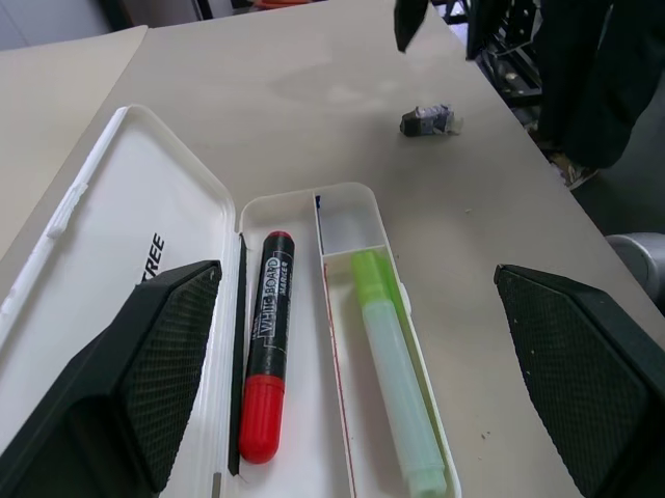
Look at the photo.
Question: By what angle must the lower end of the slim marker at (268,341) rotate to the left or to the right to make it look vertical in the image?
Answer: Turn it 5° to the right

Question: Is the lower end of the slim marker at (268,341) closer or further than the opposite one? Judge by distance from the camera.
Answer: Closer

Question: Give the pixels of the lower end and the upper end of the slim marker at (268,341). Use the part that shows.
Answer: (257,463) and (279,231)

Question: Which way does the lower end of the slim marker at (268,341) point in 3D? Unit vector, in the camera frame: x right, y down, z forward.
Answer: (0.02, 0.75, -0.66)

